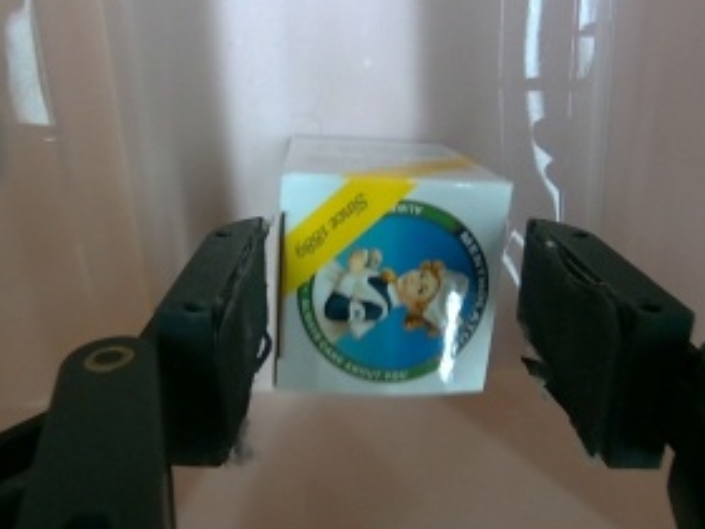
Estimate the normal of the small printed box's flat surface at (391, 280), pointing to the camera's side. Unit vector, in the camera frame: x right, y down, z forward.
[0.07, 0.28, -0.96]
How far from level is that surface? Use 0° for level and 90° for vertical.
4 degrees
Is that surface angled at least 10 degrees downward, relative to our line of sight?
yes
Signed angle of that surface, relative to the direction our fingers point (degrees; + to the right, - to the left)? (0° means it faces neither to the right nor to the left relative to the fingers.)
3
